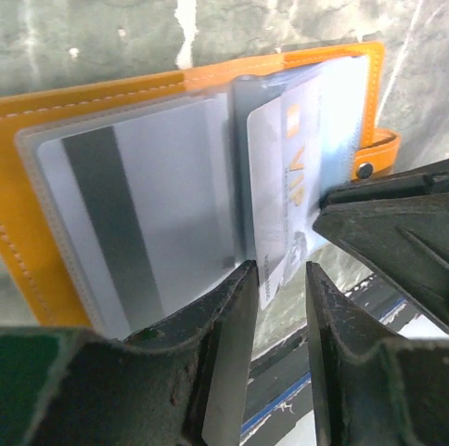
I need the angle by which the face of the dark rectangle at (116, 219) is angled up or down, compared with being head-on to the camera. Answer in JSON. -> {"direction": "down", "degrees": 26}
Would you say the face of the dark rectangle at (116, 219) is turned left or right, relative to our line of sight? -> Right.
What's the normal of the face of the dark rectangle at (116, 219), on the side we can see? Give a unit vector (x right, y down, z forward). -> x=0.59, y=0.42, z=-0.70
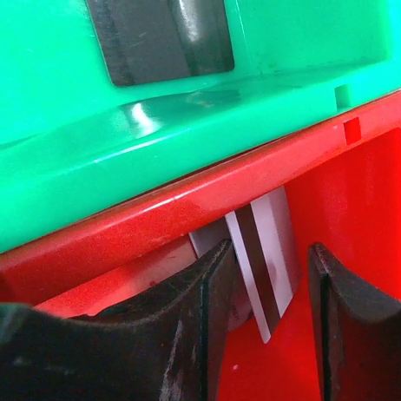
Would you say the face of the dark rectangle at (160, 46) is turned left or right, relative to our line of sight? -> Right.
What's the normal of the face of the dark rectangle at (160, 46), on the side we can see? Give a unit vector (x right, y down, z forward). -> x=0.41, y=0.21, z=-0.89
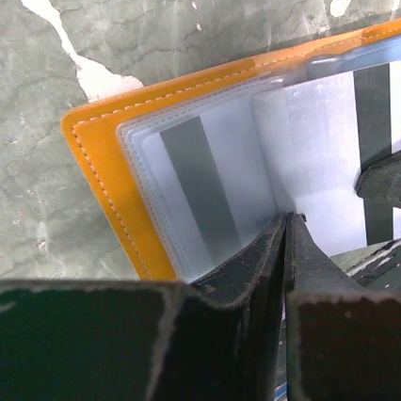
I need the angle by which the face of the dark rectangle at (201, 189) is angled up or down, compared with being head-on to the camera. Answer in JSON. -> {"direction": "down", "degrees": 29}
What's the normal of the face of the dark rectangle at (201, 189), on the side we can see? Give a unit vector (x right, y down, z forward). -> x=0.28, y=0.48, z=-0.83
